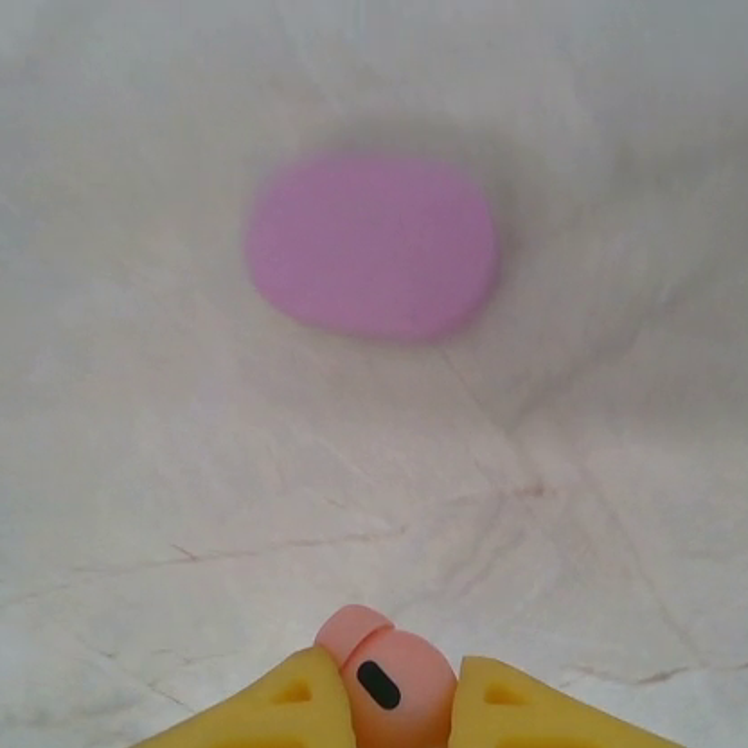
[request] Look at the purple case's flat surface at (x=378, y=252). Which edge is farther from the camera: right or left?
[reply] the left edge
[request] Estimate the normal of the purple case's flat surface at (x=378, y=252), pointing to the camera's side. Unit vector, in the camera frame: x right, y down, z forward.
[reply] [-0.24, -0.06, -0.97]
